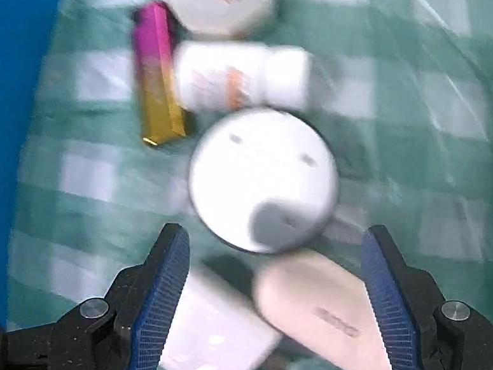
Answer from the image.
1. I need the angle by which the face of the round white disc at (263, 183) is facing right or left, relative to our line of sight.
9 deg left
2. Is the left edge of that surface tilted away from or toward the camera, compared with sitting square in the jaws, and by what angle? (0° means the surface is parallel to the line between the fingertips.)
7 deg away from the camera
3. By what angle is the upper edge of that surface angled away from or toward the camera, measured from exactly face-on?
4 deg away from the camera
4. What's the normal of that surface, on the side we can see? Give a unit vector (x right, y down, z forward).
[-0.19, -0.07, -0.98]
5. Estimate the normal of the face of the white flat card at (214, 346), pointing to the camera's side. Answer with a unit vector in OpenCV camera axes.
[-0.18, -0.04, -0.98]
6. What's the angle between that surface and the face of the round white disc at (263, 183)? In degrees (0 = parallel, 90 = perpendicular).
2 deg
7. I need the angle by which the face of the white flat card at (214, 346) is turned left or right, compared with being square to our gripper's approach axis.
7 deg left
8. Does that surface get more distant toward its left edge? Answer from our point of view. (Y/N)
Y
